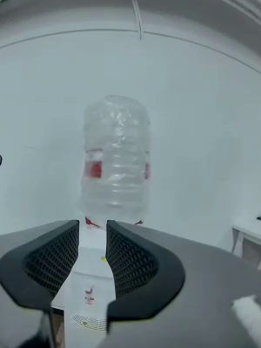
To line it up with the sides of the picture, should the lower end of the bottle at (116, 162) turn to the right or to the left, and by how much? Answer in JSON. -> {"turn": "right", "degrees": 1}
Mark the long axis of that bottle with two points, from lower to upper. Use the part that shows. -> (113, 229) and (115, 96)
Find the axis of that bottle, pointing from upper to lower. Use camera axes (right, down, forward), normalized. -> [-0.03, 1.00, 0.07]
